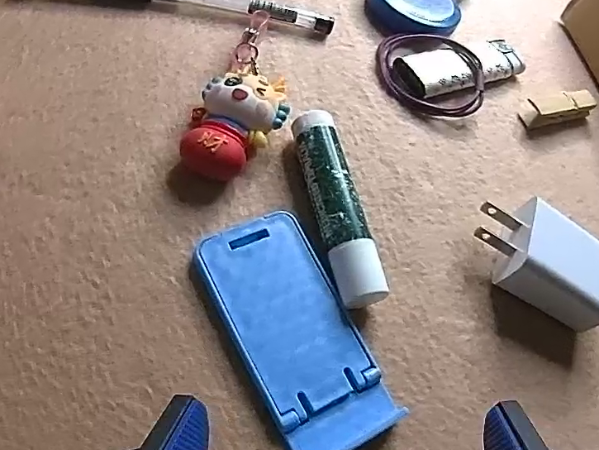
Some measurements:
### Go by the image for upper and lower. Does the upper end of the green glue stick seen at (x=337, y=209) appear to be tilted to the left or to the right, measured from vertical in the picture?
left

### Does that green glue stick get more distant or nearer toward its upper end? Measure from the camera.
more distant

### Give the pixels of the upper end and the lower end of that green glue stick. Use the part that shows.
(x=306, y=111) and (x=367, y=307)

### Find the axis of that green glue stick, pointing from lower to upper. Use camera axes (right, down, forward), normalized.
[-0.25, -0.89, 0.39]

